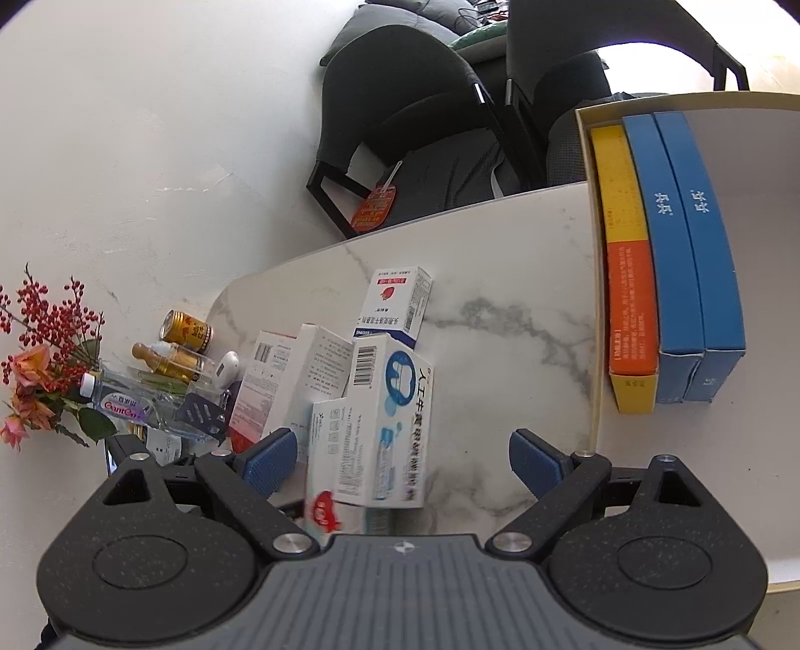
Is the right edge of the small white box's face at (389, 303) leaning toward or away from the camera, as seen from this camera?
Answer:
toward
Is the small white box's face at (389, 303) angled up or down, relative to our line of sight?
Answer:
up
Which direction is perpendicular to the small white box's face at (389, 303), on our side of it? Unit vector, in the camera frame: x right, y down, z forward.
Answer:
x=-0.56, y=-0.39, z=-0.73
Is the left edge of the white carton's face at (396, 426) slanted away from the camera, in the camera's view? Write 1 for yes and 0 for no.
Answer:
0
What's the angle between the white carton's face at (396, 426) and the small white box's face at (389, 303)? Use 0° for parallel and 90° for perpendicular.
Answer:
90°
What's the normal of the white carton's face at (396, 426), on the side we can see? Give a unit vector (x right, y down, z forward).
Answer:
x=0.81, y=-0.09, z=-0.58
